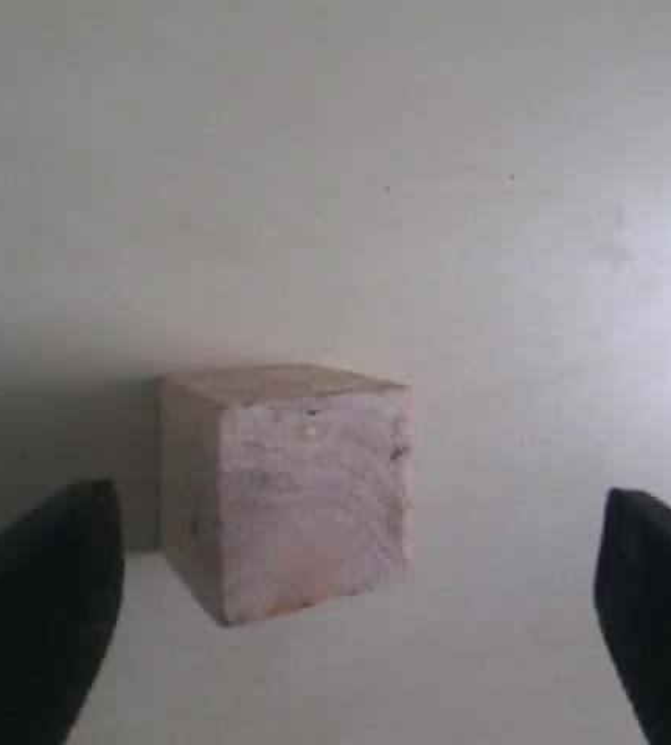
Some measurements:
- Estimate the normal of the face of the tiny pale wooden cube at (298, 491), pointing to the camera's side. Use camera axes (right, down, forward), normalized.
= [0.46, 0.10, -0.88]
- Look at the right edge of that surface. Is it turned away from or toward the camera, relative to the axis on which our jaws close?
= away from the camera
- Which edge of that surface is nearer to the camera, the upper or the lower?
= the upper edge
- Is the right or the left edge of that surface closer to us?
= the left edge
